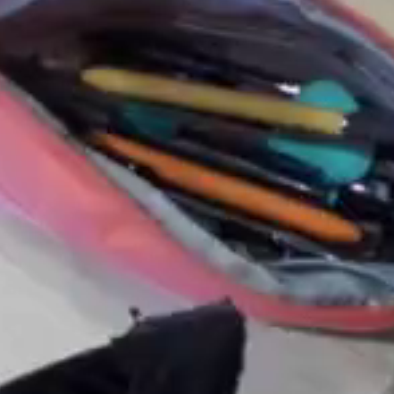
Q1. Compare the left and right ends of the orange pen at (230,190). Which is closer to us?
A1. the right end

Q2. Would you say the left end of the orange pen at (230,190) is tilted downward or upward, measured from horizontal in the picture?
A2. upward

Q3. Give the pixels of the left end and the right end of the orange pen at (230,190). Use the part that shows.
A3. (89,136) and (361,240)

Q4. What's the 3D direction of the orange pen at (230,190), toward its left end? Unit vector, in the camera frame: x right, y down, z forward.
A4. [-0.88, -0.34, 0.32]

